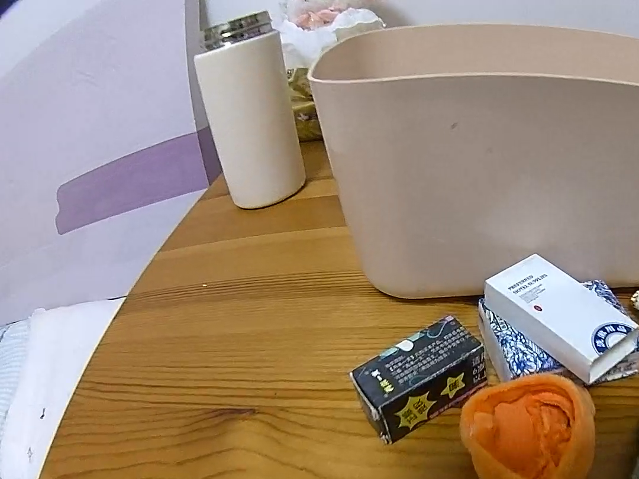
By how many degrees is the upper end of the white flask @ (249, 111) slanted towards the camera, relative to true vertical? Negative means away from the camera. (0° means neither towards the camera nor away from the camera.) 1
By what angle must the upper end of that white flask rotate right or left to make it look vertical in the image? turn it right by 12 degrees
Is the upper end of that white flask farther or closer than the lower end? closer
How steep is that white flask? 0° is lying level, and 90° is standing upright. 89 degrees
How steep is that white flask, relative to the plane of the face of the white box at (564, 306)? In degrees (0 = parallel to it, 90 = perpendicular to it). 89 degrees
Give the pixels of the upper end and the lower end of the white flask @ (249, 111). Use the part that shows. (233, 19) and (271, 204)
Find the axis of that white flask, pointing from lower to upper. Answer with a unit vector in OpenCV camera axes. [-0.21, -0.82, -0.53]
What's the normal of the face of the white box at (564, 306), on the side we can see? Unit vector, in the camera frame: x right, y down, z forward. [-0.23, -0.83, -0.51]
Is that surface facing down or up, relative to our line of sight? up
